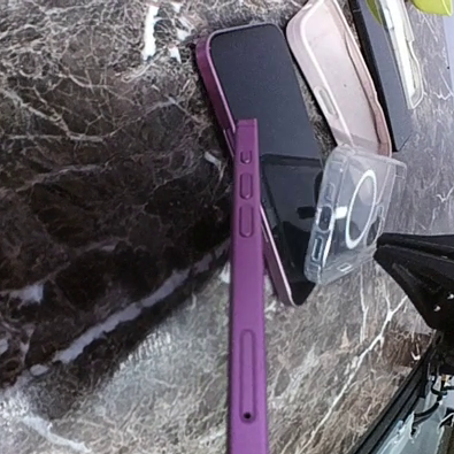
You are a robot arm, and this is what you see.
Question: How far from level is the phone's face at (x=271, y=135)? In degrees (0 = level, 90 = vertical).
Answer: 2 degrees

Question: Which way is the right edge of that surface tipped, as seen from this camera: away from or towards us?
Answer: Away

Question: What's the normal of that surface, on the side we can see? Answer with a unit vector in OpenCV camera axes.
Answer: [0.73, -0.02, -0.69]

